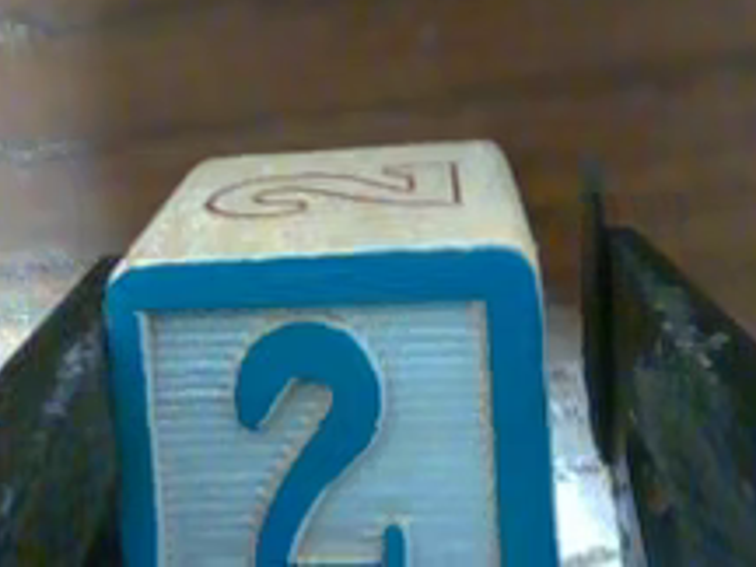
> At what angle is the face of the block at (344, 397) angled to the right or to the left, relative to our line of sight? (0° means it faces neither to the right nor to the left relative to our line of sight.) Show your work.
Normal (right, down, forward): x=-0.01, y=0.28, z=-0.96
Result: left by 2 degrees
